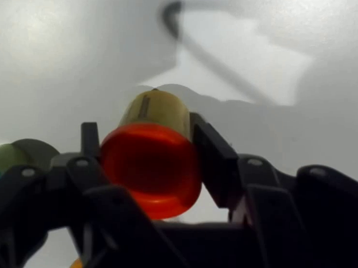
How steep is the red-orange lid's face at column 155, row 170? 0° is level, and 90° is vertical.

2 degrees

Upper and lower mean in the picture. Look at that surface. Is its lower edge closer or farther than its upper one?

farther

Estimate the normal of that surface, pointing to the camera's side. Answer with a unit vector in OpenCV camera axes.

[0.02, 0.27, -0.96]

